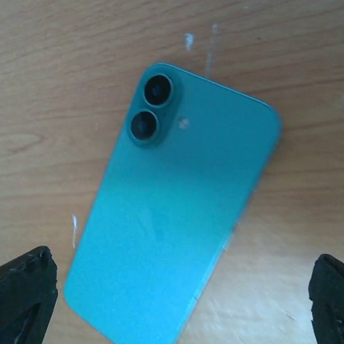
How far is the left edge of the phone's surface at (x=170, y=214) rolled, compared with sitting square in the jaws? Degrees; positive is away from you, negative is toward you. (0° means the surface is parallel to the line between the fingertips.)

21

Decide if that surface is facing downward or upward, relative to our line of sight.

down

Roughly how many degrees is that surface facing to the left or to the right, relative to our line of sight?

24° left

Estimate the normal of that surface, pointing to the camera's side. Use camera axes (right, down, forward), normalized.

(-0.40, 0.09, -0.91)

